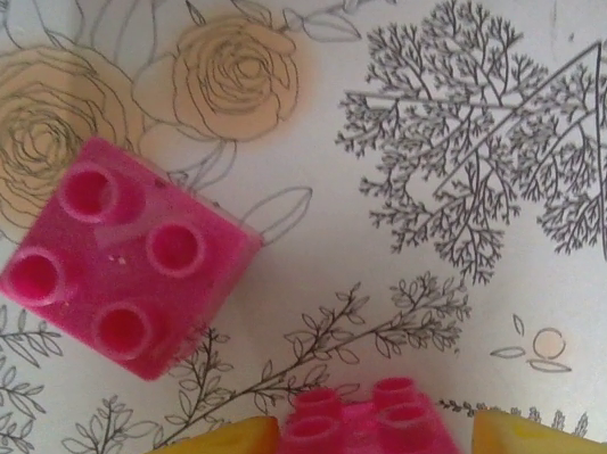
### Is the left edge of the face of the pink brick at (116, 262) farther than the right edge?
Yep

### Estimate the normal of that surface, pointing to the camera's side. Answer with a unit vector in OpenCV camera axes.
(-0.09, -0.04, -1.00)

